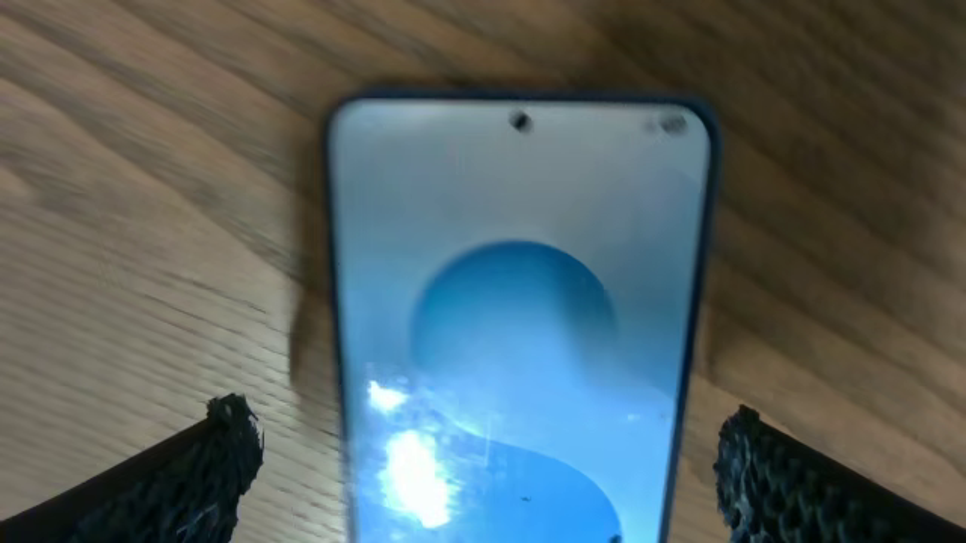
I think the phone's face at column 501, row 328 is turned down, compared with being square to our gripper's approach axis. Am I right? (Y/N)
N
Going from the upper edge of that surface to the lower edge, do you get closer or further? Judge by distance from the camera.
Further.
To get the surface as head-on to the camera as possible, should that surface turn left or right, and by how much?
Turn it left by 2 degrees.
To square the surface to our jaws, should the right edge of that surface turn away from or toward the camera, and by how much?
0 degrees.
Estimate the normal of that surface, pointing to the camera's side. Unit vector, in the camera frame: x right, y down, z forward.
[-0.01, 0.24, -0.97]
